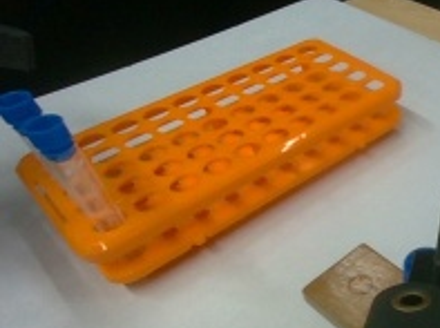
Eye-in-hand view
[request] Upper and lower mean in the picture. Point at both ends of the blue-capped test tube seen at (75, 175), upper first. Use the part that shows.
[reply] (34, 117) and (113, 228)
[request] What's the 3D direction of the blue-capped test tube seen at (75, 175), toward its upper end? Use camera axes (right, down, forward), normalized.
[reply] x=-0.23, y=-0.71, z=-0.67
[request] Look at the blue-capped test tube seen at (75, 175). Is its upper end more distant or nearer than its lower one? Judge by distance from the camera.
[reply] Nearer
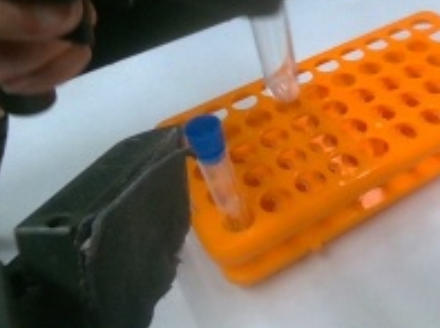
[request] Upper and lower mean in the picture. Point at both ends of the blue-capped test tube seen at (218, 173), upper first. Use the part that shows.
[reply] (197, 117) and (240, 229)
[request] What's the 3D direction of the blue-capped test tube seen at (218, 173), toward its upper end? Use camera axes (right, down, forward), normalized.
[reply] x=-0.23, y=-0.63, z=-0.74
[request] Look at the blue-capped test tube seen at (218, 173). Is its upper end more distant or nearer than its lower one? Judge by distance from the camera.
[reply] Nearer
